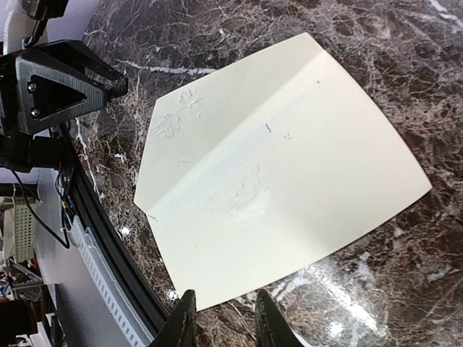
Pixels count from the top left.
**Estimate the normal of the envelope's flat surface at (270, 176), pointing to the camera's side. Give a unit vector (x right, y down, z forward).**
[-0.57, -0.05, -0.82]

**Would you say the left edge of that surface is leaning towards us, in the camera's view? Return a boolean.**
false

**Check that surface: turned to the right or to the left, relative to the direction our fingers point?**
to the left

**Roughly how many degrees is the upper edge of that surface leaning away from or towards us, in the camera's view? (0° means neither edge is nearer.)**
2° away from us

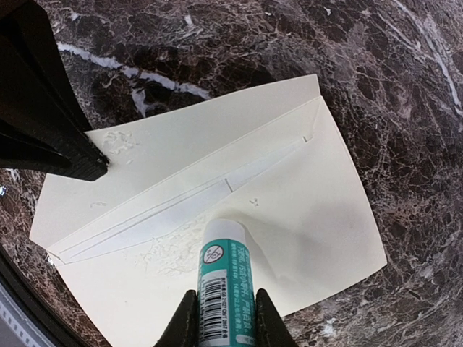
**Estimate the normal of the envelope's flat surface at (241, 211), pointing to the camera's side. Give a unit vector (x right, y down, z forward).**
[-0.08, 0.14, -0.99]

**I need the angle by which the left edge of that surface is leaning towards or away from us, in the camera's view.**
3° away from us

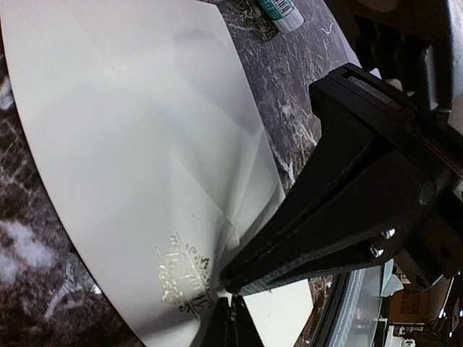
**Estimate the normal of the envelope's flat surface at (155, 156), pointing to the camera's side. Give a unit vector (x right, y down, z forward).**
[0.76, -0.12, -0.64]

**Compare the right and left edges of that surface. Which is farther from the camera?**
the right edge

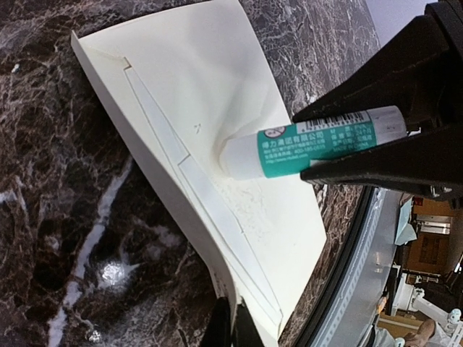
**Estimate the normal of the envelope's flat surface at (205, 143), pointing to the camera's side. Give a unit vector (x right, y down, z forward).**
[0.69, 0.02, -0.72]

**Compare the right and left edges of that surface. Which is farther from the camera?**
the right edge

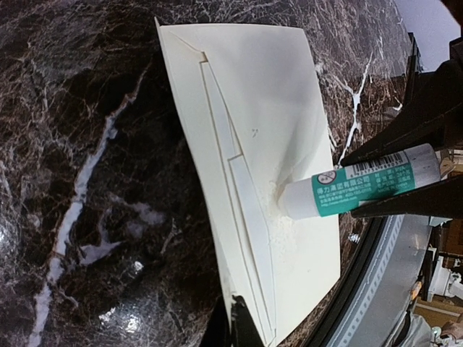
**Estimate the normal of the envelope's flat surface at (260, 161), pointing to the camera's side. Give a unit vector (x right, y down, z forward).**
[0.60, 0.03, -0.80]

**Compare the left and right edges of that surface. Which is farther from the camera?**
the right edge

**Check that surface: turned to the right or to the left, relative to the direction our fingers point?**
to the right

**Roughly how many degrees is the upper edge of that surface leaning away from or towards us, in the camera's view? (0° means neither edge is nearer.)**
0°

